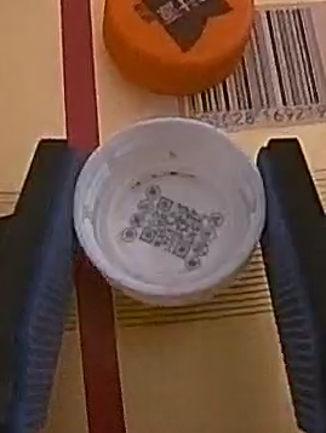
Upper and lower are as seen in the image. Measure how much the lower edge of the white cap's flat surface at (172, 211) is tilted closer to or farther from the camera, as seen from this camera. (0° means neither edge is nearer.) 2 degrees closer to the camera
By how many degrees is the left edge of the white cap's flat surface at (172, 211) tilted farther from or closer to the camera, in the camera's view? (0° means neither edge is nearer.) 2 degrees closer to the camera
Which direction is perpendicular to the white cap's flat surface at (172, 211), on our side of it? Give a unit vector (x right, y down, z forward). x=0.02, y=-0.04, z=-1.00
